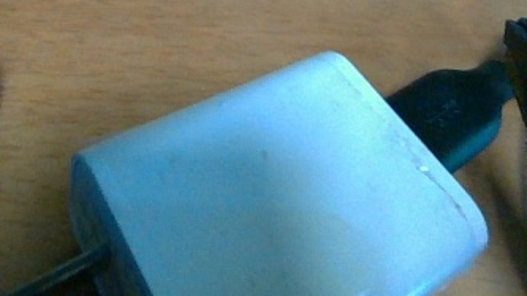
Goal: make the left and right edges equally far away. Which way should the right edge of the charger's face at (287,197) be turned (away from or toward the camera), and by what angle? Turn it 18° toward the camera.
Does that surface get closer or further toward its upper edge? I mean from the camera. Further.
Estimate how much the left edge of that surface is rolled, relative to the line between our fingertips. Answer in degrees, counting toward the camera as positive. 7
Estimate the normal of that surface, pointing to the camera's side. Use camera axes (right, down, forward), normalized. (0.25, -0.54, -0.81)
